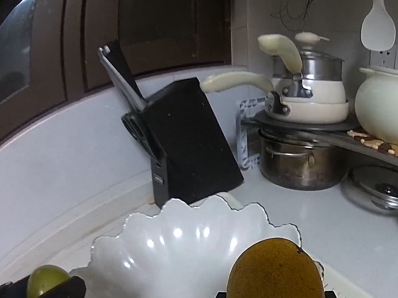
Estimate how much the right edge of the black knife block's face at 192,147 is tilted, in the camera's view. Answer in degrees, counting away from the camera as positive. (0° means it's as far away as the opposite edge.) 28
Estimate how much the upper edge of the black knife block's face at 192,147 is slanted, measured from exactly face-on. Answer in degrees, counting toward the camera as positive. 11
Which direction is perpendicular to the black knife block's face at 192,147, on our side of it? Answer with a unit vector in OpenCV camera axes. (0.48, 0.18, -0.86)
